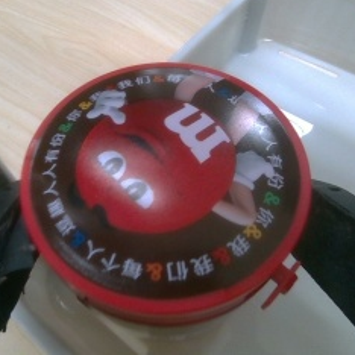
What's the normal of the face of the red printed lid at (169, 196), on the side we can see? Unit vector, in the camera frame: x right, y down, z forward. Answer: (0.07, -0.45, -0.89)
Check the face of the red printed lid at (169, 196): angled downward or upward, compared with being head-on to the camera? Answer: up
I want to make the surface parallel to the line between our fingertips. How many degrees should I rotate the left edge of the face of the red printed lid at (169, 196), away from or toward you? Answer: turn it 3° toward me
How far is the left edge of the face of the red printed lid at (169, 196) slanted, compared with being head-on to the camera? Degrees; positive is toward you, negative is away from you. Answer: 3
